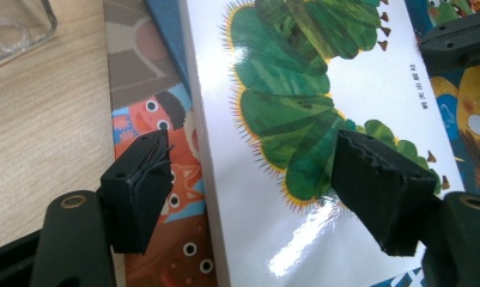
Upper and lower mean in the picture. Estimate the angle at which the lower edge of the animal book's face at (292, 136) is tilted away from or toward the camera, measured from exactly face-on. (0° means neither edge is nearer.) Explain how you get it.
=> Normal (right, down, forward): (0.32, -0.19, -0.93)
Result: toward the camera by 14 degrees
